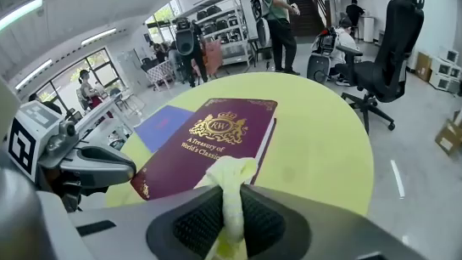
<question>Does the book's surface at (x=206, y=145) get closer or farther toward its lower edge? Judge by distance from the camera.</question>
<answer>closer</answer>
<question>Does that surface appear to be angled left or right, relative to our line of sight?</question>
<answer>left</answer>
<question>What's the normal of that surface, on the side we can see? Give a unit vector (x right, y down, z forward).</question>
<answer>(-0.26, -0.71, -0.65)</answer>
